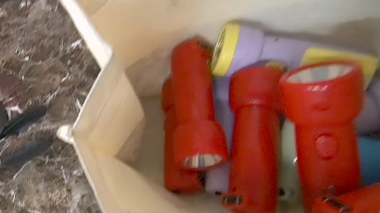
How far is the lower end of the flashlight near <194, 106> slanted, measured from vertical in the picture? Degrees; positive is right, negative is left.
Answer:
7
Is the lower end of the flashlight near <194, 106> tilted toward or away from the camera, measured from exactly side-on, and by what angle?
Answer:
33 deg toward the camera
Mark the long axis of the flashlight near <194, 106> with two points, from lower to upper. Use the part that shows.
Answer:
<202, 170> and <186, 41>
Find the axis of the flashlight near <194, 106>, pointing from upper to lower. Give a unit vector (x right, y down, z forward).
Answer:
(0.11, 0.84, -0.53)
